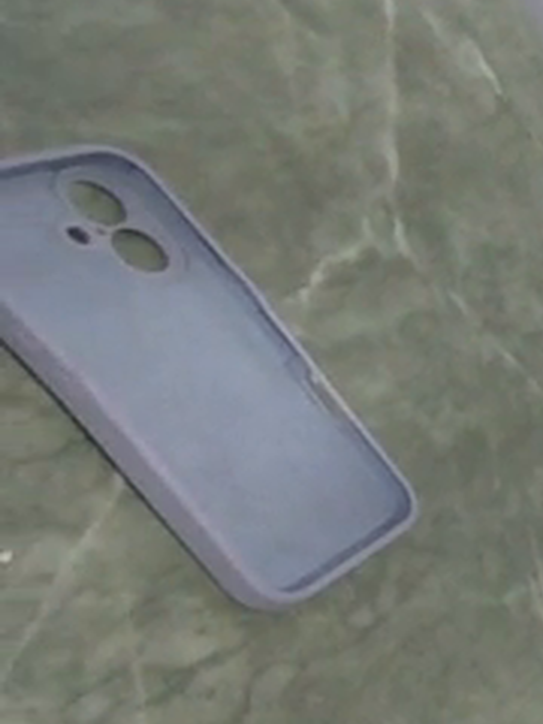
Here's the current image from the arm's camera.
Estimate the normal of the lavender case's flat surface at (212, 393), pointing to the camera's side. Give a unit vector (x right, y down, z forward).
[0.59, -0.44, -0.67]
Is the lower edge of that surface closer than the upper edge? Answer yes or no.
yes
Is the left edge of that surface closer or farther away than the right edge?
closer
